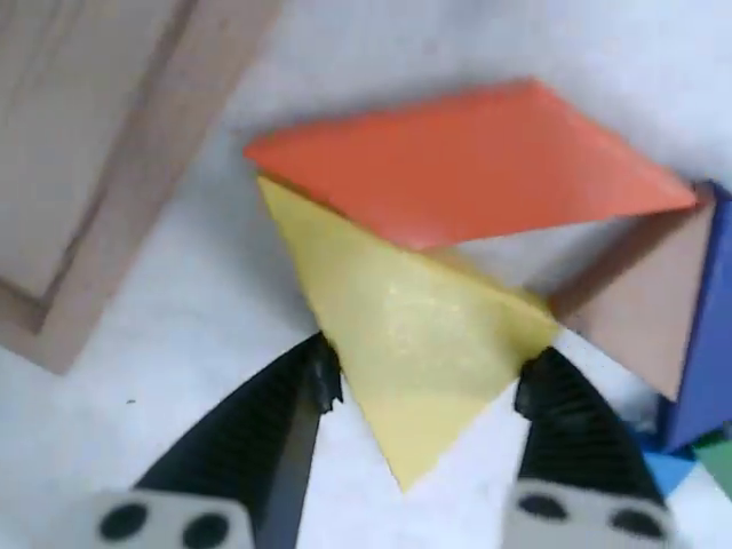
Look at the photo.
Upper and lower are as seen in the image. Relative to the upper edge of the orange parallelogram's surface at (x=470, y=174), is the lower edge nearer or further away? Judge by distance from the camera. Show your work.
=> Normal (right, down, forward): [-0.14, 0.60, -0.79]
Result: Further away.
